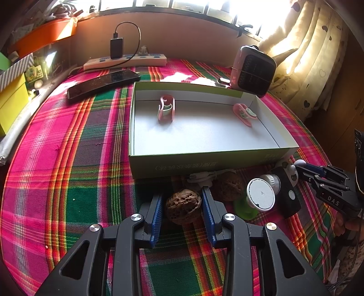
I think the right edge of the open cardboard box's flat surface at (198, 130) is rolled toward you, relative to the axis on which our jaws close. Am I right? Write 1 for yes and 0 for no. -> 0
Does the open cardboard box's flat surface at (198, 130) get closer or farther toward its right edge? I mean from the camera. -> Farther
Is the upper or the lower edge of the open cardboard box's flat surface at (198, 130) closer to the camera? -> Lower
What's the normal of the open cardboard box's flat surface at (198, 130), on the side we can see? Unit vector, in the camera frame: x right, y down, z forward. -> x=0.19, y=-0.63, z=-0.75
